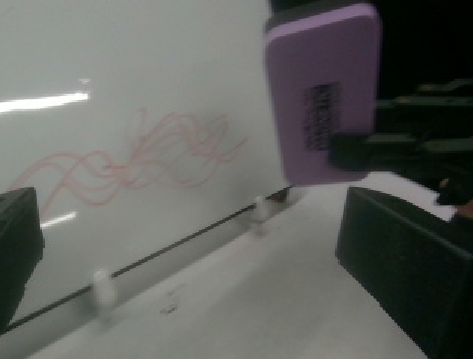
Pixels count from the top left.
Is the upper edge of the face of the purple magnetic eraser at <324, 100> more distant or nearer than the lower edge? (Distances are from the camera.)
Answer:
nearer
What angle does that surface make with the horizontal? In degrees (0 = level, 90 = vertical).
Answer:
81°
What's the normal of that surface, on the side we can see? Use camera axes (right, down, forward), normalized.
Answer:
x=-0.02, y=0.66, z=-0.75
